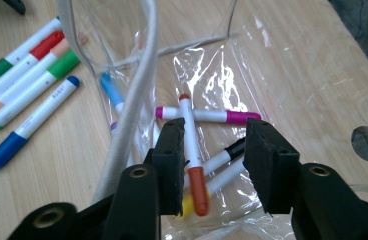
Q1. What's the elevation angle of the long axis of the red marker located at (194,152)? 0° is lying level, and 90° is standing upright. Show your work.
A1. Ends: lower (203,215); upper (185,93)
Axis, upper to lower (right, down, forward): [0.12, 0.90, -0.43]
Up: [0.05, -0.27, -0.96]
Result: 10°.

